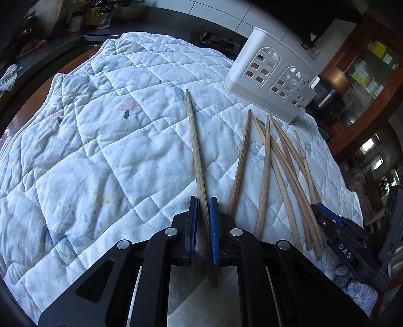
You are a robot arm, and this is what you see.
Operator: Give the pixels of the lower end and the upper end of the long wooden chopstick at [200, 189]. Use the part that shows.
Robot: [214, 287] and [188, 89]
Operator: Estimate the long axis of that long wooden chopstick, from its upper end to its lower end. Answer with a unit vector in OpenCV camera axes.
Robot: x=0.12, y=0.84, z=-0.52
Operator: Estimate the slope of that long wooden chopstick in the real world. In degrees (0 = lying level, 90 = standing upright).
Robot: 0 deg
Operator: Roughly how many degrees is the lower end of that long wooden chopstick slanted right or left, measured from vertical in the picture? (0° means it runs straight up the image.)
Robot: 8 deg right
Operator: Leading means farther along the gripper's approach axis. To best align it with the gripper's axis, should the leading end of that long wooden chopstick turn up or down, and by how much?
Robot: Turn it 43 deg down
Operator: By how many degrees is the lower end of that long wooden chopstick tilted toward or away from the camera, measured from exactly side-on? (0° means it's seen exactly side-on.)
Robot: 35 deg toward
